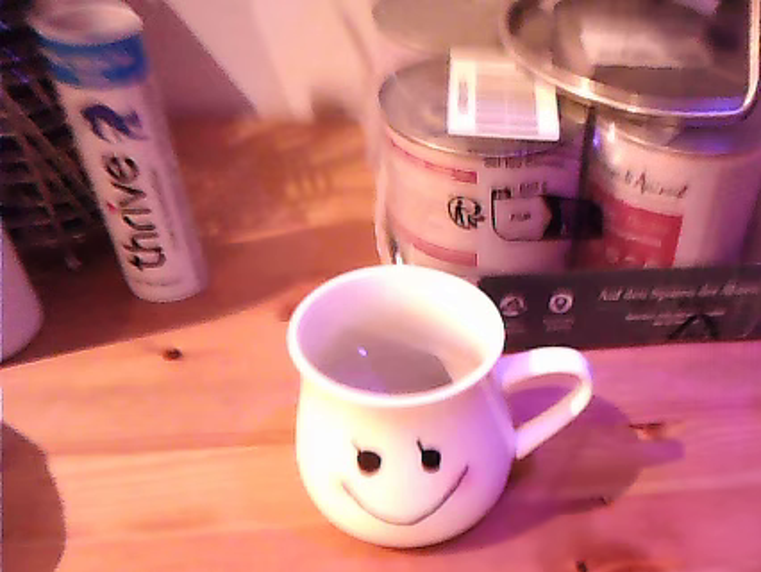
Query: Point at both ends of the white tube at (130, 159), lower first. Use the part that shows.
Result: (175, 300) and (82, 0)
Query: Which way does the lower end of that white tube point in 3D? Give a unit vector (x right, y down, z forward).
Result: [0.04, 0.77, 0.64]
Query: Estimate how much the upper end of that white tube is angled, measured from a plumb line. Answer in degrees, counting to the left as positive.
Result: 0
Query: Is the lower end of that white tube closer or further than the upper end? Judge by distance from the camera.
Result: further
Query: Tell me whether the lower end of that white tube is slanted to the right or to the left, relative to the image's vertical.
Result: right
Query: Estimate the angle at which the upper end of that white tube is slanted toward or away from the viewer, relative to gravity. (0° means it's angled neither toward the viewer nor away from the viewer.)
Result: 3° toward
